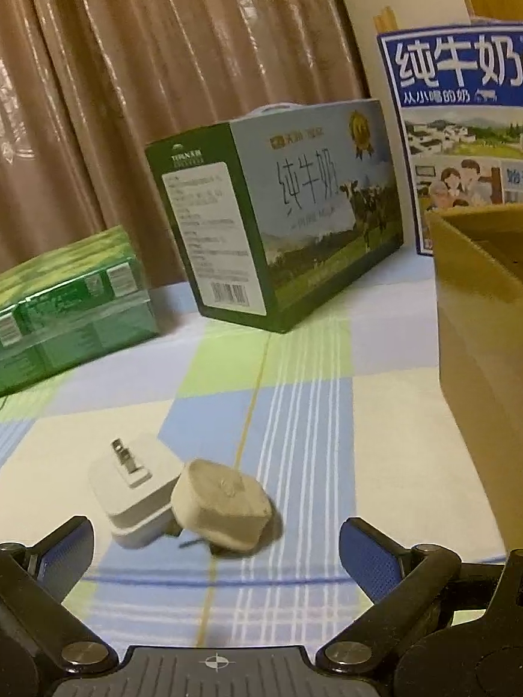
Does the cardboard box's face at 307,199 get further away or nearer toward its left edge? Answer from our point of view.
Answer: nearer
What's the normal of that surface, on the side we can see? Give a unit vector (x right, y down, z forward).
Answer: [0.73, 0.18, -0.66]
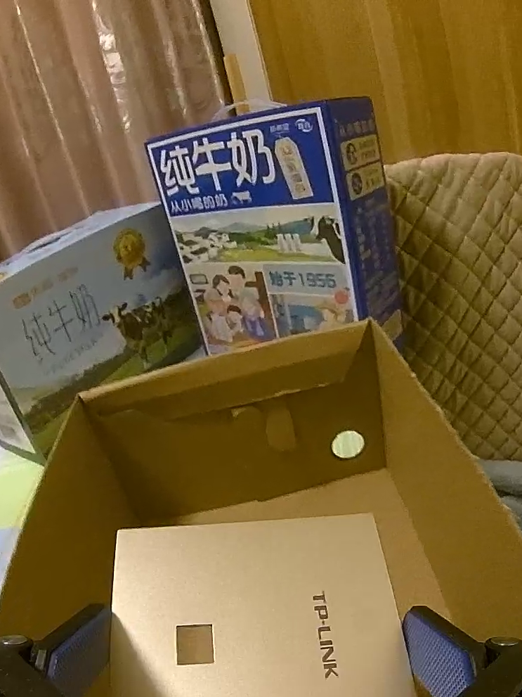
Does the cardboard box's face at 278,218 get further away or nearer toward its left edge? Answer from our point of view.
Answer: further away
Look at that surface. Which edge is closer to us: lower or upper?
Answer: the upper edge
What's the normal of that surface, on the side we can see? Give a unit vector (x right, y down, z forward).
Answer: [-0.56, 0.46, -0.69]
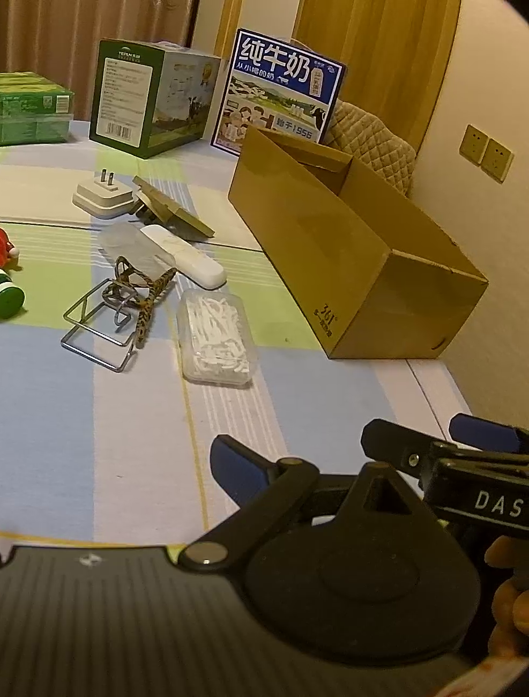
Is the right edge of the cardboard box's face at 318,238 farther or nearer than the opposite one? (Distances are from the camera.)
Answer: nearer
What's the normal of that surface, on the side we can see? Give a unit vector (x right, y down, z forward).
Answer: [-0.86, 0.00, -0.50]
